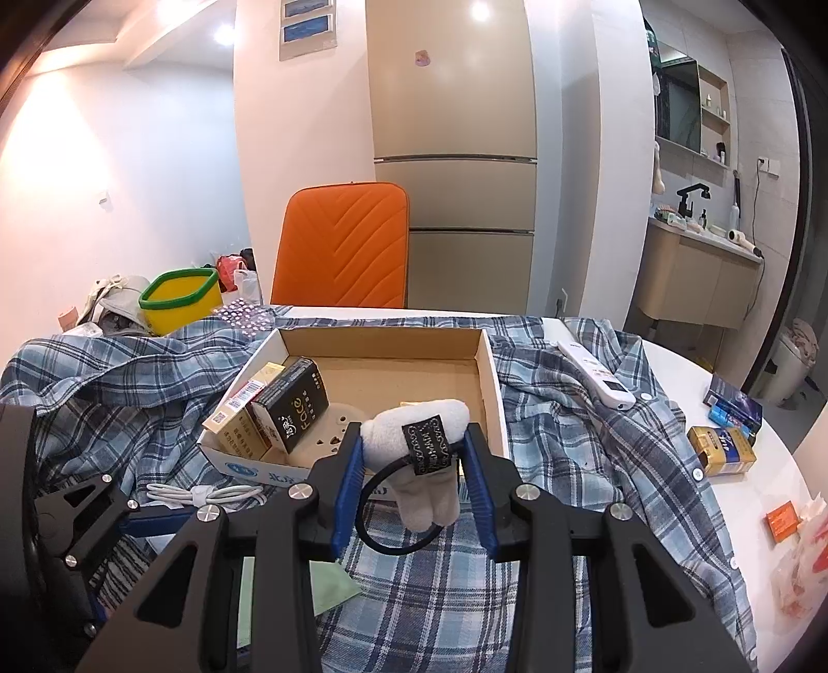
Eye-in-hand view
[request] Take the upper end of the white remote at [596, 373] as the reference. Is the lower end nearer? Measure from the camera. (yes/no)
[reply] Yes.
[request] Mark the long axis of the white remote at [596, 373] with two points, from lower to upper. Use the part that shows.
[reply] [628, 411] and [562, 336]
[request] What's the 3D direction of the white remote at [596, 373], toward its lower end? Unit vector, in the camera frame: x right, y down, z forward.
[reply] x=-0.04, y=0.38, z=-0.93
